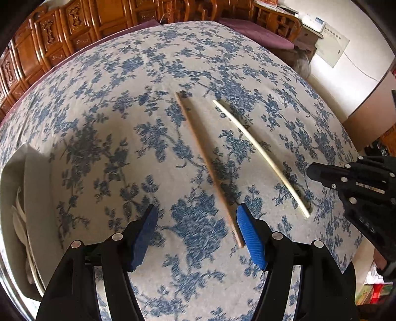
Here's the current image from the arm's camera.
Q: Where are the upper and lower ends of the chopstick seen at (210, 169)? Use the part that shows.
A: (175, 92) and (243, 247)
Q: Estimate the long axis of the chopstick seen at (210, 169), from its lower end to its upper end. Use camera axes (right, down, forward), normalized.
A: (-0.36, -0.87, 0.34)
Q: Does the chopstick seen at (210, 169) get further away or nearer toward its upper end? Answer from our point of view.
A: further away
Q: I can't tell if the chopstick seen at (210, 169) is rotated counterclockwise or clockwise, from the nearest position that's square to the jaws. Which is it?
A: CCW
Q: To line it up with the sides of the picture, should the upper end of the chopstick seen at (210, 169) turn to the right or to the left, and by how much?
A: turn it right by 24 degrees
